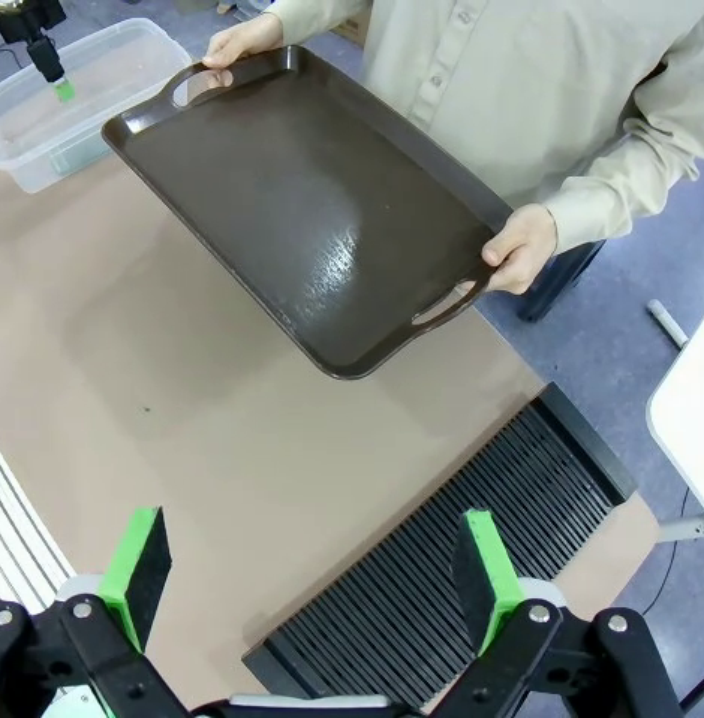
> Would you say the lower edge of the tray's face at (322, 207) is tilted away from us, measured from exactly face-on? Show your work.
Normal (right, down, forward): x=0.20, y=-0.42, z=-0.89
Result: No.
